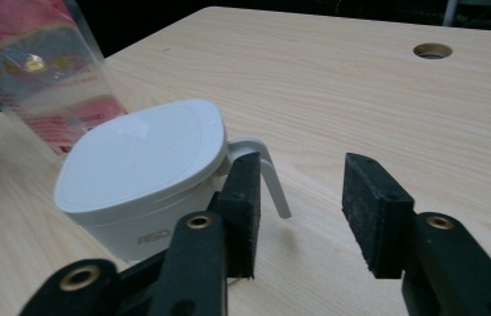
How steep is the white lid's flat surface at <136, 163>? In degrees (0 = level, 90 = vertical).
1 degree
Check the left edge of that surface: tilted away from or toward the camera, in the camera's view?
away from the camera
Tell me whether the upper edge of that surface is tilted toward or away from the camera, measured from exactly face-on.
away from the camera
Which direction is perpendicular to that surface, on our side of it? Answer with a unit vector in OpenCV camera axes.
[-0.21, -0.71, -0.67]
